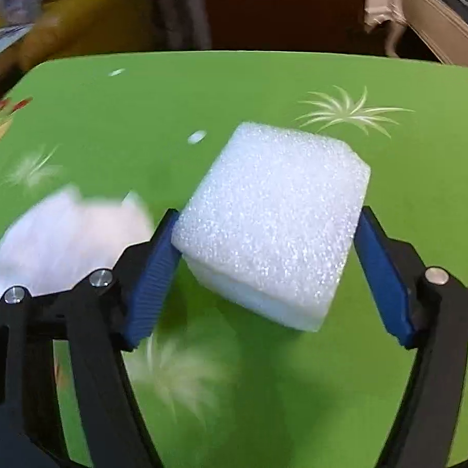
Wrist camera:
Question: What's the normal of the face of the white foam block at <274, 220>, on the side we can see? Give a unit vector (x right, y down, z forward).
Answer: x=-0.14, y=-0.41, z=-0.90

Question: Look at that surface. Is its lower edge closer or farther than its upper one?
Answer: closer

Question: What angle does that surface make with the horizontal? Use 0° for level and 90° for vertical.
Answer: 4°

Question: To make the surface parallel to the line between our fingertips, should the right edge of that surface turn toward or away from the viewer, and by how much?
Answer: turn it away from the viewer by 3°

